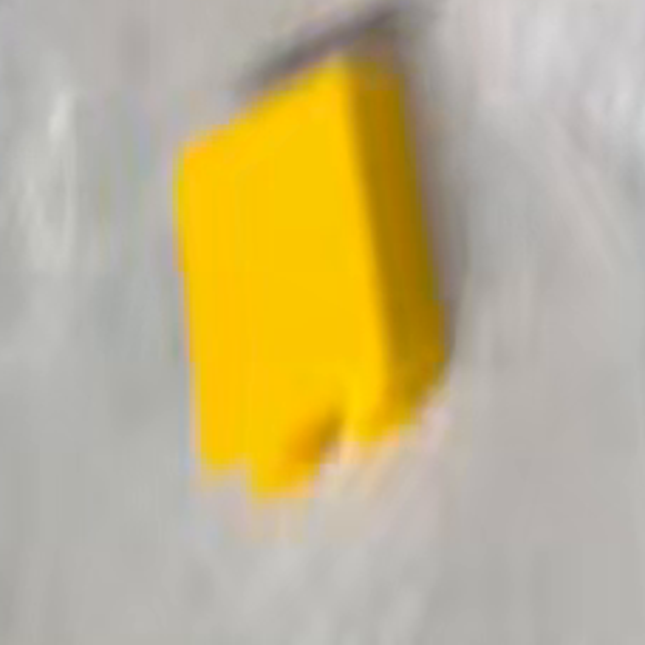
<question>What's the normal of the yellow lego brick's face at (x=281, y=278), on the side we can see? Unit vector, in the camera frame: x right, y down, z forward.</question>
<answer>(-0.57, -0.03, -0.82)</answer>
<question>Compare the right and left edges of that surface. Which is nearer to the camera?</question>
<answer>The right edge</answer>
